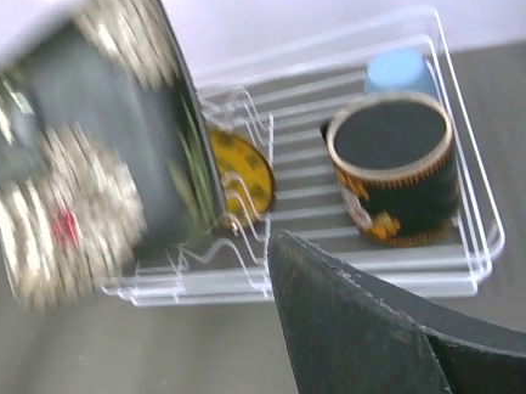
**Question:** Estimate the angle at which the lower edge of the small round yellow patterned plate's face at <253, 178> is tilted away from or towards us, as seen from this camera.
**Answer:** 20° away

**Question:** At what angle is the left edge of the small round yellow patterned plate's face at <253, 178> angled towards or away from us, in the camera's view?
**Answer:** 17° away

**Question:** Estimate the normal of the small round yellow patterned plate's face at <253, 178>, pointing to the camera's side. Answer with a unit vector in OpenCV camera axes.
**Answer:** (-0.26, 0.36, -0.90)

